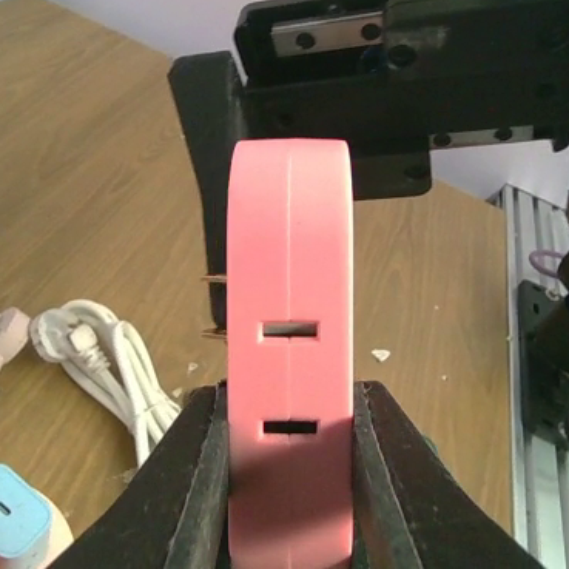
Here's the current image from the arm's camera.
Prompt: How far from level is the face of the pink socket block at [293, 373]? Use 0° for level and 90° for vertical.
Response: 52°

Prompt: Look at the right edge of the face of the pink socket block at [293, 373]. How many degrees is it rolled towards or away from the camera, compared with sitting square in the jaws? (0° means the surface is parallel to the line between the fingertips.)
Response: 1° towards the camera

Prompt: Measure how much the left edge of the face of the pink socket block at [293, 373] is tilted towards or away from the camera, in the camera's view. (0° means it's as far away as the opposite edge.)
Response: 1° away from the camera

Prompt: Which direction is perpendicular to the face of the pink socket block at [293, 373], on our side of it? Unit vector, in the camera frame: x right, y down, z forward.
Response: x=-0.04, y=0.07, z=-1.00

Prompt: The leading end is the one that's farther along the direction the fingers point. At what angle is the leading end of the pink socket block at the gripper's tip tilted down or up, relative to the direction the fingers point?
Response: 60° up

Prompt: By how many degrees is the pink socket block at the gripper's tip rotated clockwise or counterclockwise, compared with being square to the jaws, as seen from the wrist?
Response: 2° counterclockwise

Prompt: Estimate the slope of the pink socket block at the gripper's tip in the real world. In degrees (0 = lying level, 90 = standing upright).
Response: 43°

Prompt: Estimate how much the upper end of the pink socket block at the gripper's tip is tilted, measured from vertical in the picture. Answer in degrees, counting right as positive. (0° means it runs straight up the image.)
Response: -2

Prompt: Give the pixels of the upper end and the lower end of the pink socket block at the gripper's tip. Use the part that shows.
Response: [280, 140] and [298, 568]

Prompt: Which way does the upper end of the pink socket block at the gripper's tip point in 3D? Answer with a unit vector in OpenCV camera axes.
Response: x=-0.04, y=-1.00, z=-0.06

